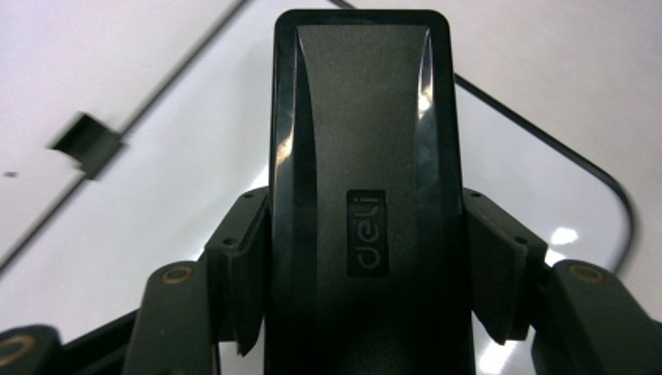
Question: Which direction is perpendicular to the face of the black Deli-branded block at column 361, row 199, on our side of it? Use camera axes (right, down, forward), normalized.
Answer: [-0.02, -0.16, -0.99]

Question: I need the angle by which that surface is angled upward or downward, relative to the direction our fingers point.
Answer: 26° up

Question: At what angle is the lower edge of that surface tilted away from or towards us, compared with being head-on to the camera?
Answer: 7° towards

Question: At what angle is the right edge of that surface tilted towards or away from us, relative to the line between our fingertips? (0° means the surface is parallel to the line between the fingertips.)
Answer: 1° towards

